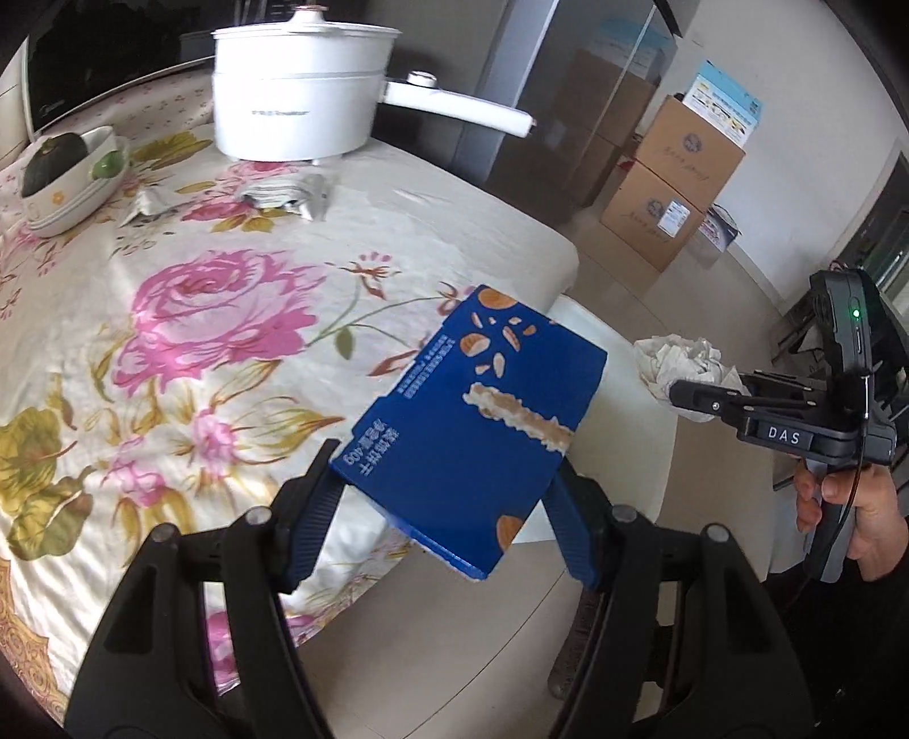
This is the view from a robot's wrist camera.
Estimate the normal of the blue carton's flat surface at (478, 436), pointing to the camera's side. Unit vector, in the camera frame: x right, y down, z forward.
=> (0.09, -0.53, -0.85)
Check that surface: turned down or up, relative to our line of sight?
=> up
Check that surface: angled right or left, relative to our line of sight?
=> right
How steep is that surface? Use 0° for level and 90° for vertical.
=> 11 degrees
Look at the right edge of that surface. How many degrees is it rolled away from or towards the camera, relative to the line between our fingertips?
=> away by 2 degrees
